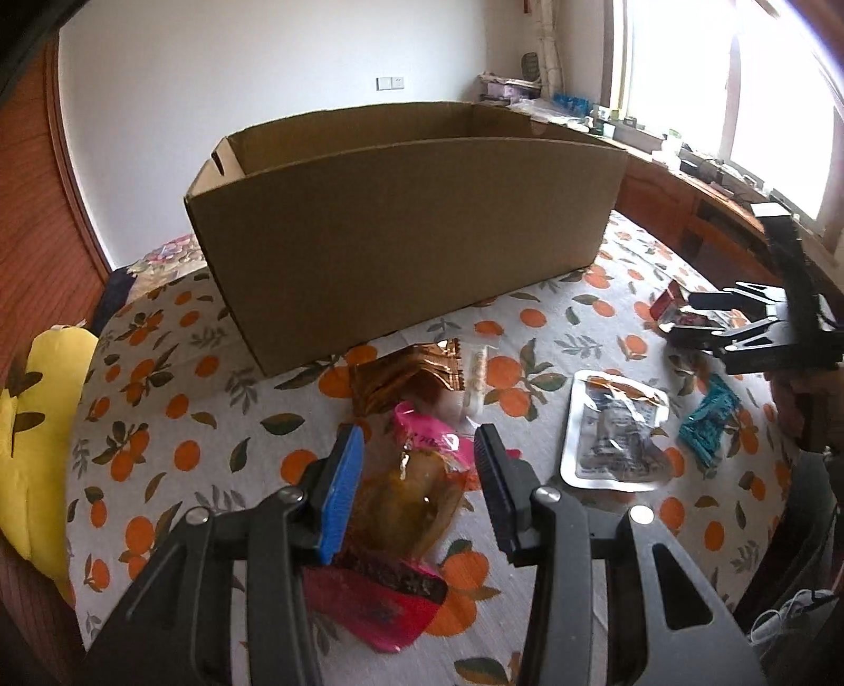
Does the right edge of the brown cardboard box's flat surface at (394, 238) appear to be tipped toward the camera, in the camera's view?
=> no
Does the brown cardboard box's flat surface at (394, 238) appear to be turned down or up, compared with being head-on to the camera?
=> down
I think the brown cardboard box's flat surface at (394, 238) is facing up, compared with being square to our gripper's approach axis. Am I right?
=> no
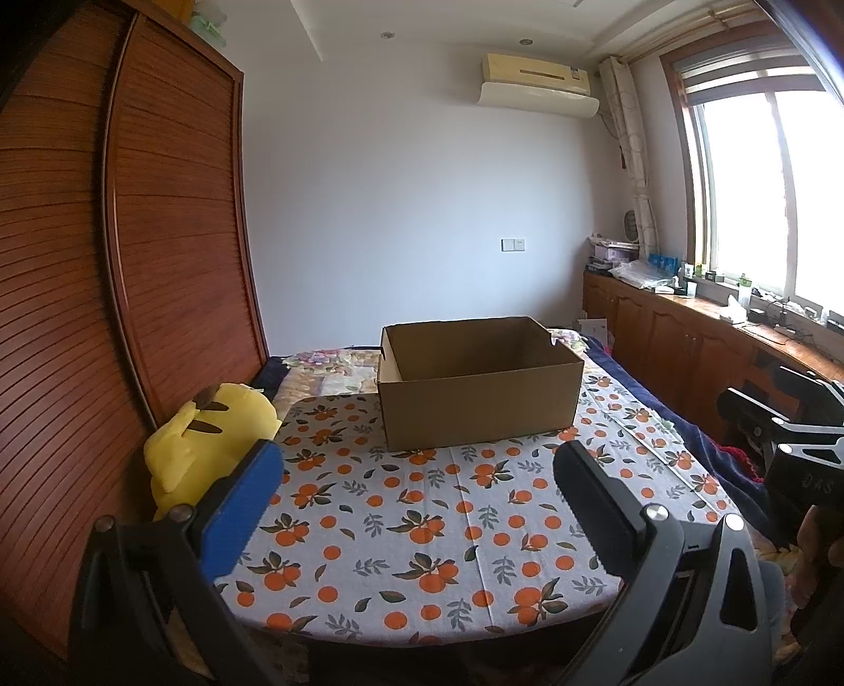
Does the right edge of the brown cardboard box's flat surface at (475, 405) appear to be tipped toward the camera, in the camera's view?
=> no
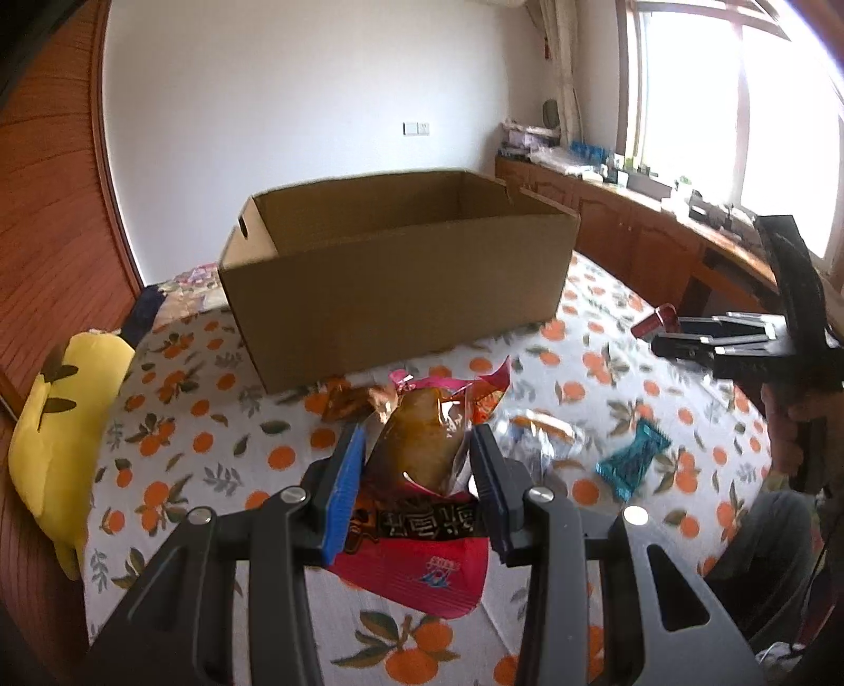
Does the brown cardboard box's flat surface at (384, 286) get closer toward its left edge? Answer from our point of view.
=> yes
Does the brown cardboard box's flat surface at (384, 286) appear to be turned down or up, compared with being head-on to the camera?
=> down
